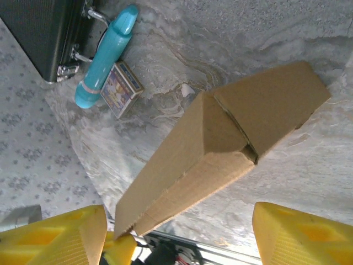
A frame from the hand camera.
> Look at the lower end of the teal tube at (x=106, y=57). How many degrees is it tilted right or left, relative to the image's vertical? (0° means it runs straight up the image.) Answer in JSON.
{"direction": "left", "degrees": 29}
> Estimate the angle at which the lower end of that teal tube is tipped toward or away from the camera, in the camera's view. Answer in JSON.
{"direction": "away", "degrees": 45}
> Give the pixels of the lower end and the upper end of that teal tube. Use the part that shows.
(x=79, y=106) and (x=134, y=5)
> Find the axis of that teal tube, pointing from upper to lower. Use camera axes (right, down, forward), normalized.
(-0.59, 0.42, 0.69)
